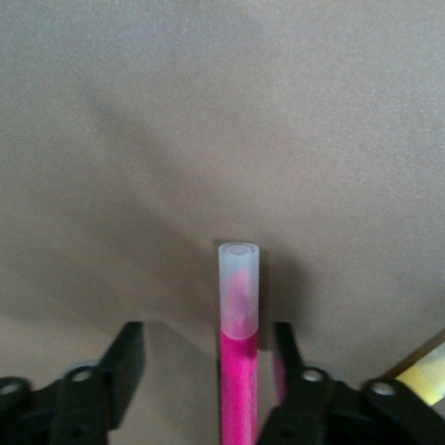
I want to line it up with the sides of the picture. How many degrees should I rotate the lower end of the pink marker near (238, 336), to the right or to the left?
0 deg
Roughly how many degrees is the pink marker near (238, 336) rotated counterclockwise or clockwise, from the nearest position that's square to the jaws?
0 deg
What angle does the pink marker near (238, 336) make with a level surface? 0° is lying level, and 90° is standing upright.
1 deg
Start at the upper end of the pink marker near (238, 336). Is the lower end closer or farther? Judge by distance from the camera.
farther
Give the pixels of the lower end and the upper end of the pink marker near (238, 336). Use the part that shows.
(239, 444) and (237, 243)
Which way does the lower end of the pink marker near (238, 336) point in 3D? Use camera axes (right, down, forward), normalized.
[0.02, 0.94, 0.33]
